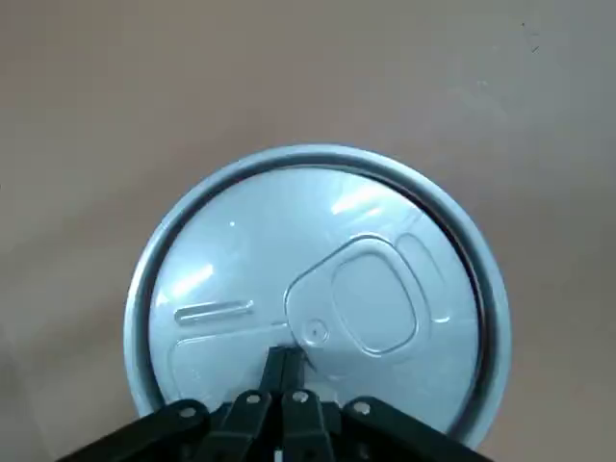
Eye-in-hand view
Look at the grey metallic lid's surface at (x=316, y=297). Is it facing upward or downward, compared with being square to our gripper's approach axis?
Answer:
up
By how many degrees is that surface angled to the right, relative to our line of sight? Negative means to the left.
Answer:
-4
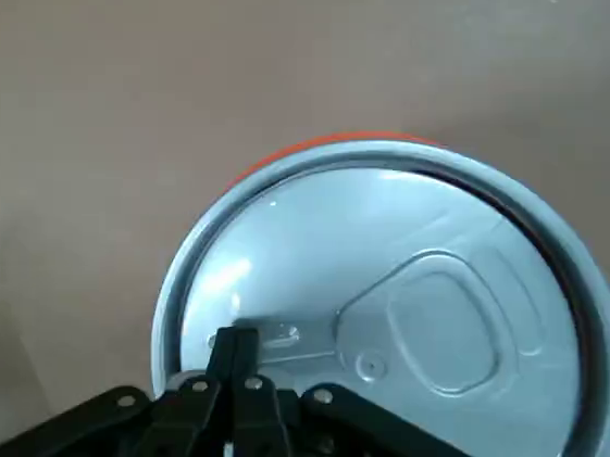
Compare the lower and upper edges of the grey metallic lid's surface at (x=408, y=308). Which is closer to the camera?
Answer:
upper
